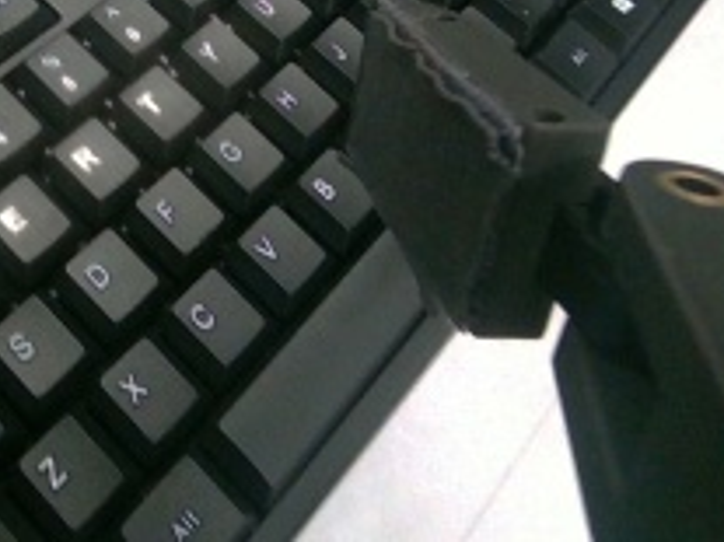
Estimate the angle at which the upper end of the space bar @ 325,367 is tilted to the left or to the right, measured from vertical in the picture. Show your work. Ends: upper 415,255; lower 232,481
Result: 39 degrees right
